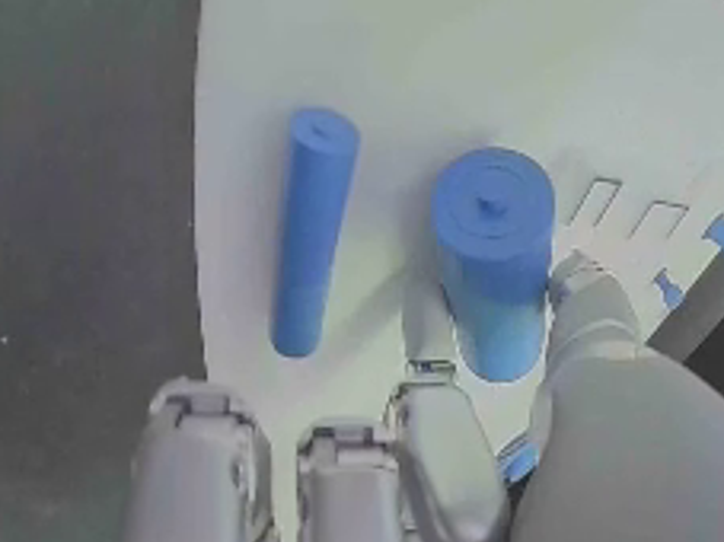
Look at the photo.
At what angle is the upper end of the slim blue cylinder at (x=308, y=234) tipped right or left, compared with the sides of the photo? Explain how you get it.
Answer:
Ends: upper (x=327, y=111); lower (x=295, y=357)
Result: 7° right.
